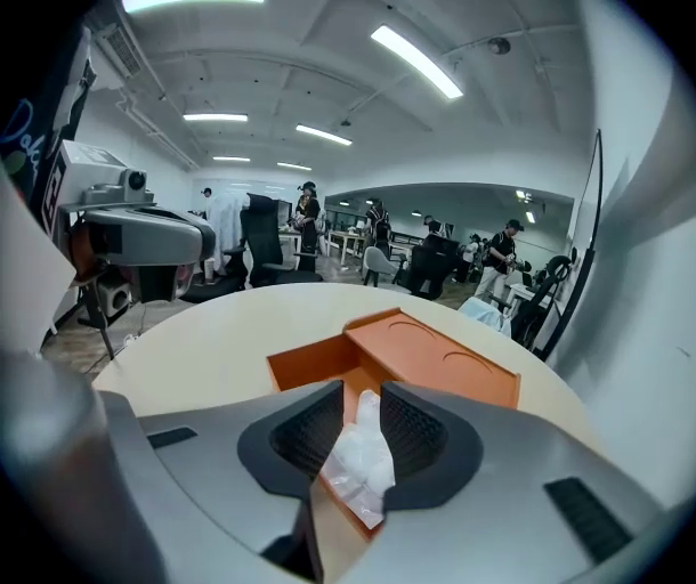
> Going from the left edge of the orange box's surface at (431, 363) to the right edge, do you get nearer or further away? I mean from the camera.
Further away
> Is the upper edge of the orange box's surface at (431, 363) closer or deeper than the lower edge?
Deeper
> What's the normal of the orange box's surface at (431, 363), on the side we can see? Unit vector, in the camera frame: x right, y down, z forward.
x=0.12, y=-0.90, z=-0.41
